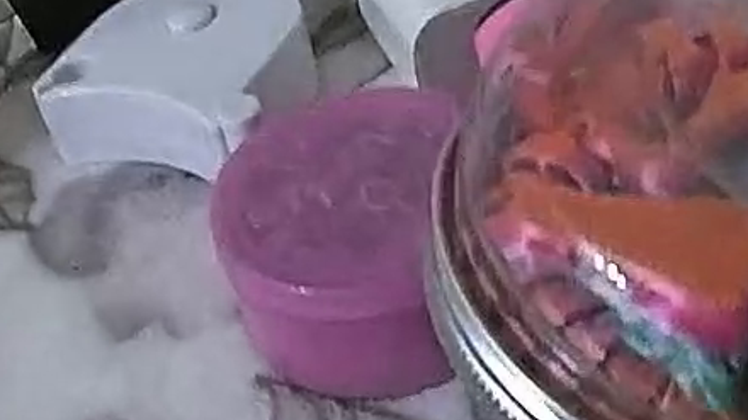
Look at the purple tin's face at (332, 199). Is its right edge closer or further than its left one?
Closer

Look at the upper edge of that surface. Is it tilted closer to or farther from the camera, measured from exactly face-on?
Farther from the camera

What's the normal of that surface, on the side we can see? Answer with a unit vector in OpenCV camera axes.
x=-0.12, y=-0.71, z=-0.69

